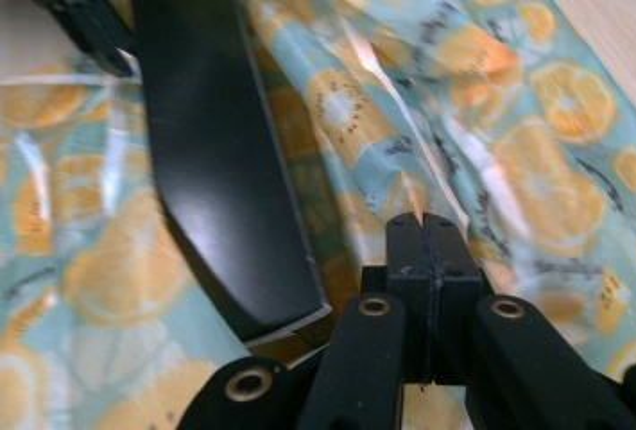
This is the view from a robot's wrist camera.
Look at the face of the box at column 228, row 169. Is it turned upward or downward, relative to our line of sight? Upward
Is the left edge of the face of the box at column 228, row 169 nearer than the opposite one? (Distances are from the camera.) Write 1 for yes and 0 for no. 0
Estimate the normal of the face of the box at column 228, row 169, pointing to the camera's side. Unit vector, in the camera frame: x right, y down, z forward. x=-0.15, y=-0.42, z=-0.90
